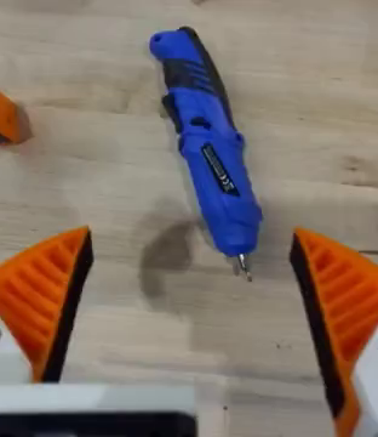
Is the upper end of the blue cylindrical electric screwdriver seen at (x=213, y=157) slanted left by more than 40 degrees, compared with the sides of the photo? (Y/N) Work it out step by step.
Ends: upper (x=176, y=26); lower (x=249, y=280)
Result: N
